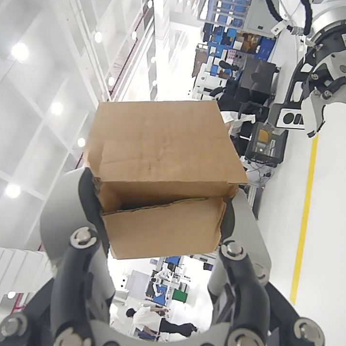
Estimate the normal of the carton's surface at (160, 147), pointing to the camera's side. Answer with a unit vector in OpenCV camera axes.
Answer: x=0.06, y=-0.72, z=-0.69
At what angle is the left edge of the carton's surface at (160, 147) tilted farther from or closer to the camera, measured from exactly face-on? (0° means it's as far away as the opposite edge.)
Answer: 2 degrees closer
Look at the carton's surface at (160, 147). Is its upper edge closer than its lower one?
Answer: no
